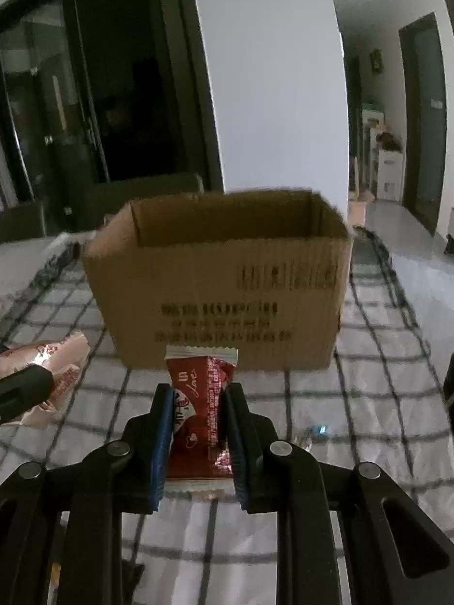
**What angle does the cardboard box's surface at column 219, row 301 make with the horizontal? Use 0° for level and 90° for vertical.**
89 degrees

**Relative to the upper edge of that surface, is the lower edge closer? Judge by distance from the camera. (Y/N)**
N

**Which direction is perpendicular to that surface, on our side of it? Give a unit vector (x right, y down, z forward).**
(-0.06, 0.62, -0.78)

